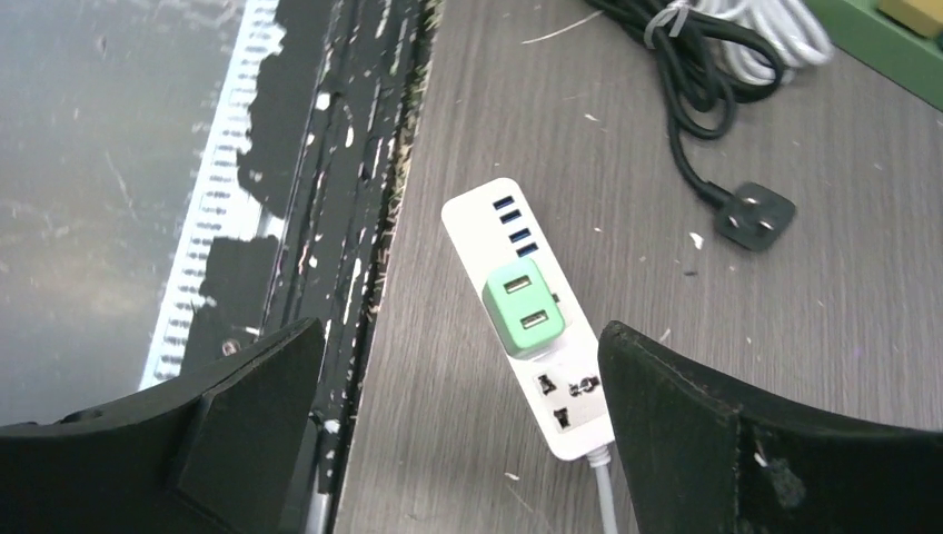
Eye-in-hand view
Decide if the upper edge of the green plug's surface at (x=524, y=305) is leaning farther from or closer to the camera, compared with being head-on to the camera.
farther

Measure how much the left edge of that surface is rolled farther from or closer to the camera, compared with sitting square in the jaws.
3 deg farther

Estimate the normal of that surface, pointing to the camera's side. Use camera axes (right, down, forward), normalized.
(-0.04, -0.24, -0.97)

